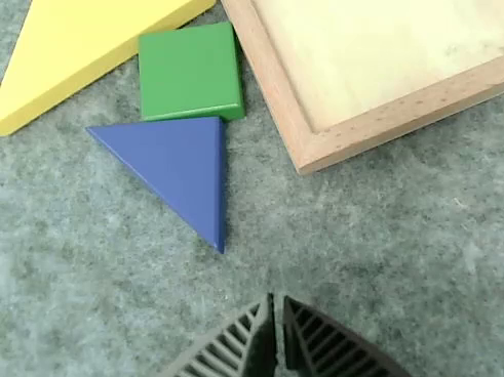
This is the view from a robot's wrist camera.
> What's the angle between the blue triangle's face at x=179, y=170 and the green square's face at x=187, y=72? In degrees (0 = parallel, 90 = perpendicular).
2°.
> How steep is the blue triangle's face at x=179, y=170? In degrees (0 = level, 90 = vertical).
1°.
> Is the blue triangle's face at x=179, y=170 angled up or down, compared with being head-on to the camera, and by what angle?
22° up.
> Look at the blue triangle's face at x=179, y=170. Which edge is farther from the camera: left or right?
Left.
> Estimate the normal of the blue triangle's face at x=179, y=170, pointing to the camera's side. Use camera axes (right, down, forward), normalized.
x=-0.22, y=-0.33, z=-0.92
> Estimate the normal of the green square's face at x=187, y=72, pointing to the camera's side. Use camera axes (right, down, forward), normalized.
x=-0.22, y=-0.35, z=-0.91
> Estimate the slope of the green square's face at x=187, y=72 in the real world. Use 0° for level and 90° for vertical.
1°.
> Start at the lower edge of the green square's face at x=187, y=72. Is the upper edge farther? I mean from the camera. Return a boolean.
True
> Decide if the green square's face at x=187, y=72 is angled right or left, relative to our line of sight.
Left.
